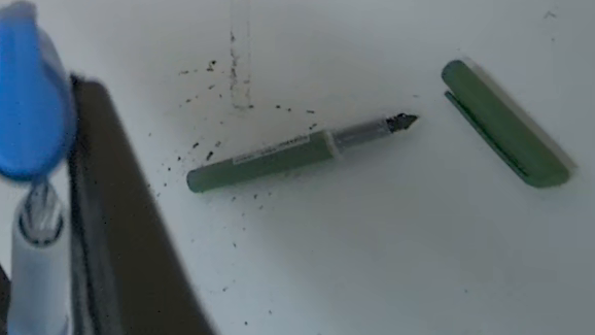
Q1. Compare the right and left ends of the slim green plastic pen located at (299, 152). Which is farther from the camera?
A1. the left end

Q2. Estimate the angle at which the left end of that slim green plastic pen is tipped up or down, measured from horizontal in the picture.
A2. down by 16°

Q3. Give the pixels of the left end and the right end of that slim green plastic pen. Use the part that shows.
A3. (187, 185) and (417, 117)

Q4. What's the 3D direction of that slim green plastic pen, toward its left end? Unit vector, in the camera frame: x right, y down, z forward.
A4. [-0.91, 0.30, 0.27]

